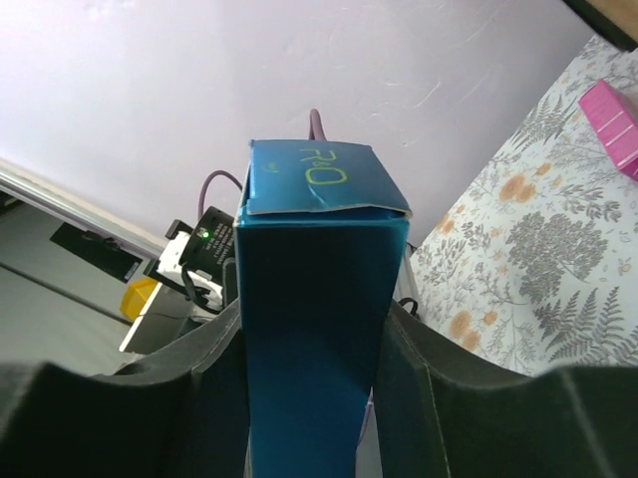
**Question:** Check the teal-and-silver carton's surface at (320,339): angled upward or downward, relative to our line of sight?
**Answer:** down

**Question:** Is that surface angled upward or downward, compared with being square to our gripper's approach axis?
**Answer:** up

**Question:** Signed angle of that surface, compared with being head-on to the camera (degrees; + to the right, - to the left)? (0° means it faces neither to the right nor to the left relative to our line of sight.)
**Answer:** 11

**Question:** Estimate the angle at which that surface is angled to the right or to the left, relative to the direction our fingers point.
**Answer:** 8° right

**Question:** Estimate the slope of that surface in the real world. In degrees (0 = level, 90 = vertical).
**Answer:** 78°

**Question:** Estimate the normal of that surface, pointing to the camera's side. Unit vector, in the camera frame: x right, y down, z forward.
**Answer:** [0.13, 0.52, -0.84]

